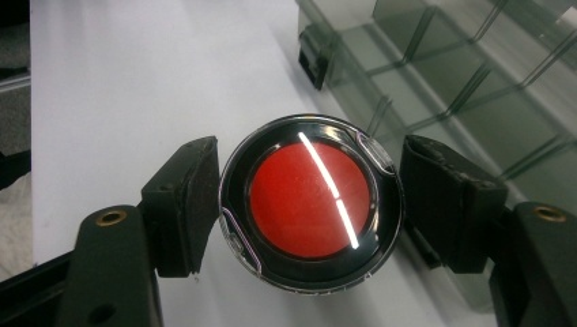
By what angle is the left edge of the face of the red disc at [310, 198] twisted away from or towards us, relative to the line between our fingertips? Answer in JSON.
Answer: {"direction": "away", "degrees": 1}
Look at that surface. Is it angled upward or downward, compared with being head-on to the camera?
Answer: Up.
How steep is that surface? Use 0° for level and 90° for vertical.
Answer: 12°.
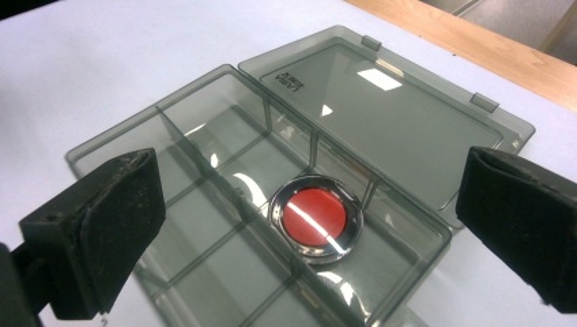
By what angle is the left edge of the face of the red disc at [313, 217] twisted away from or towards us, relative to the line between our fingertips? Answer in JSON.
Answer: {"direction": "none", "degrees": 0}
